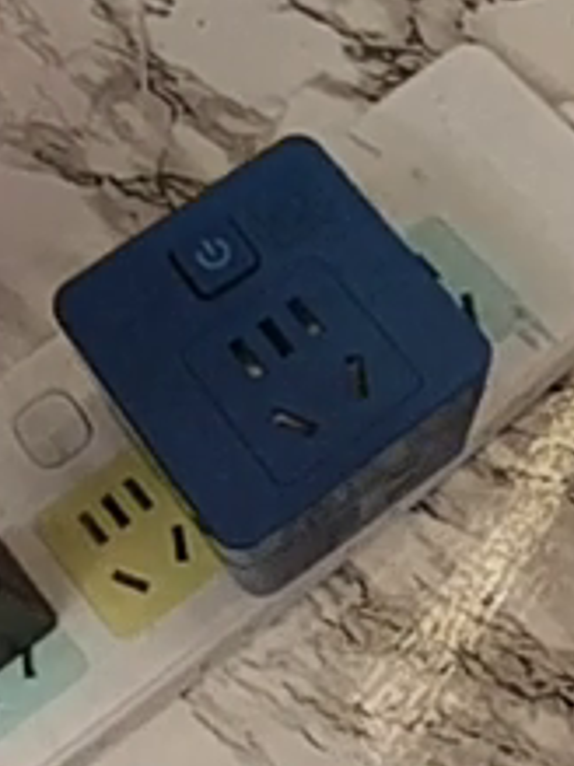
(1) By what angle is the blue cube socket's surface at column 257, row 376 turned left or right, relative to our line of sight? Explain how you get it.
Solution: Normal (right, down, forward): (-0.05, -0.30, -0.95)
Result: Left by 4 deg.
